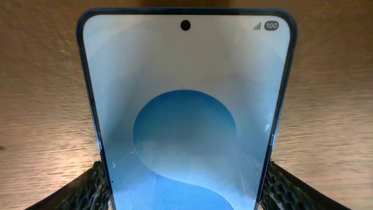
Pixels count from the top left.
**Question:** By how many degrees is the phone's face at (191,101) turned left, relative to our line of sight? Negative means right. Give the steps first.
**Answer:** Normal (right, down, forward): (0.00, 0.36, -0.93)
Result: -1

